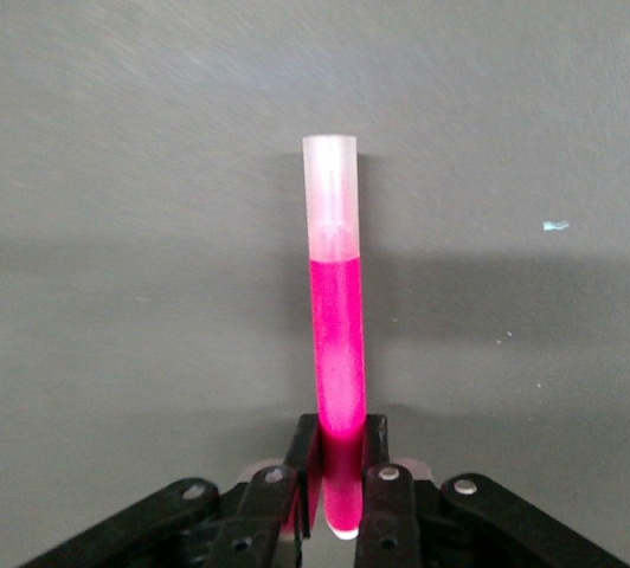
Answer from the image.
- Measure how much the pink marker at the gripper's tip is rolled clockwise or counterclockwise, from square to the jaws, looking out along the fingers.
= Counterclockwise by 1°
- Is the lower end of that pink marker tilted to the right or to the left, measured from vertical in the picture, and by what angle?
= To the right by 3°
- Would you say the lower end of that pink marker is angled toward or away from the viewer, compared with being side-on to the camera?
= Away from the viewer
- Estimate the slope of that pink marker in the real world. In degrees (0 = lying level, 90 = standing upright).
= 4°
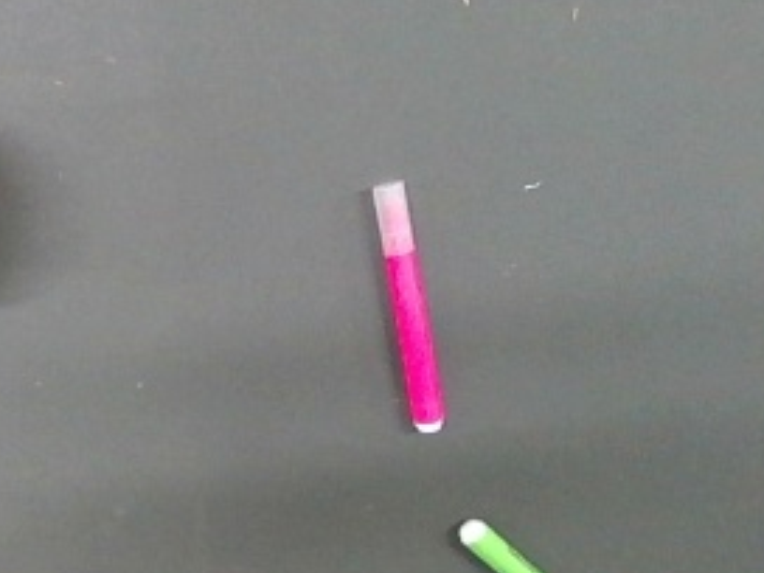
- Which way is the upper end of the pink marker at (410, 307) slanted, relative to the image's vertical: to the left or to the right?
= To the left
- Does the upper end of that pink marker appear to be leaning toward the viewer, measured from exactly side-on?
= Yep
